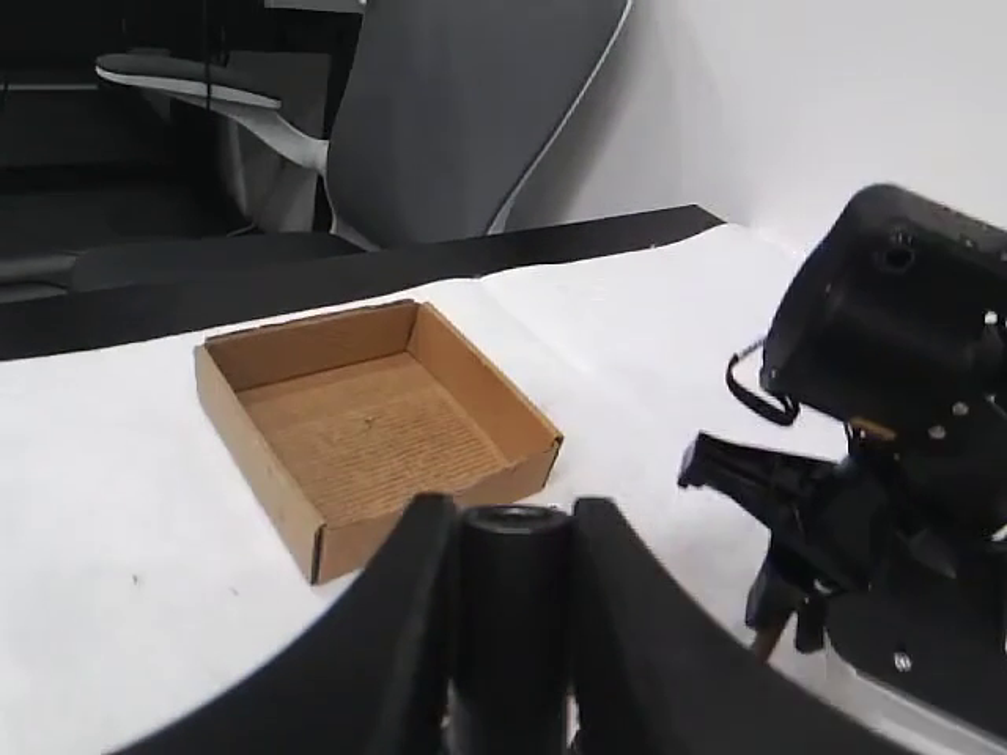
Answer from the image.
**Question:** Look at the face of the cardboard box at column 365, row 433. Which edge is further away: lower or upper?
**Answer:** upper

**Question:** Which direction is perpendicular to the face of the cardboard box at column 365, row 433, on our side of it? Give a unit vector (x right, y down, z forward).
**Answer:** [0.19, -0.80, -0.57]

